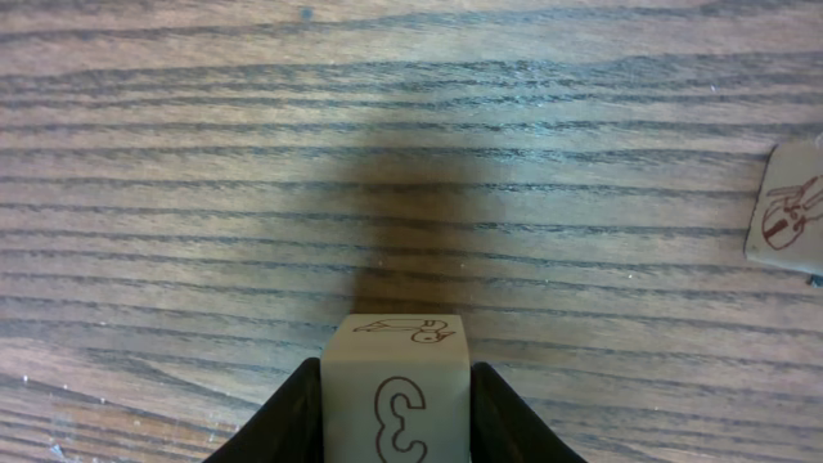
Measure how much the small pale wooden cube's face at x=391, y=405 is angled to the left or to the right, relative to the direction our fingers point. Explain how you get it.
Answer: Normal (right, down, forward): (-0.02, -0.01, -1.00)
Fingers: (0.00, -0.42, 0.91)
Result: 1° to the left
